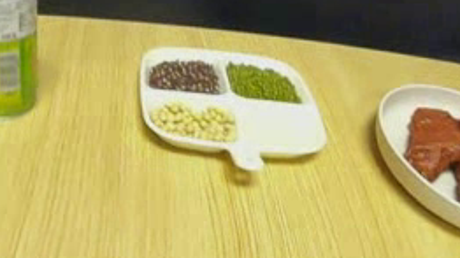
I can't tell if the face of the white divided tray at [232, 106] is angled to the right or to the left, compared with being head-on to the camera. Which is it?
to the right
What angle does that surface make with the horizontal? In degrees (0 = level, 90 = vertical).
2 deg
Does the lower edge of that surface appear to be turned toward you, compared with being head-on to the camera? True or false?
true
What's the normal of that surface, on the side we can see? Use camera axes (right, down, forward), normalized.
x=0.20, y=-0.79, z=-0.58
